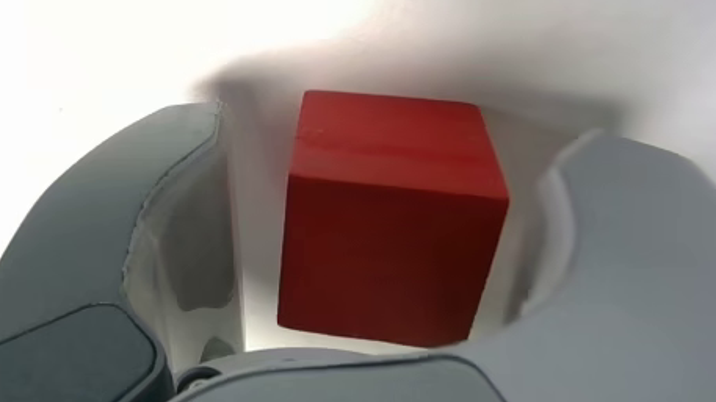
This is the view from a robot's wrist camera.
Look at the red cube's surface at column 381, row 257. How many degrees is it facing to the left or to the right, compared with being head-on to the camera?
to the right by 2 degrees
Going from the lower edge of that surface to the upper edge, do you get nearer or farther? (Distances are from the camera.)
nearer
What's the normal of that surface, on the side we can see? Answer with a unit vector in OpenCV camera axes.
x=0.00, y=0.49, z=-0.87
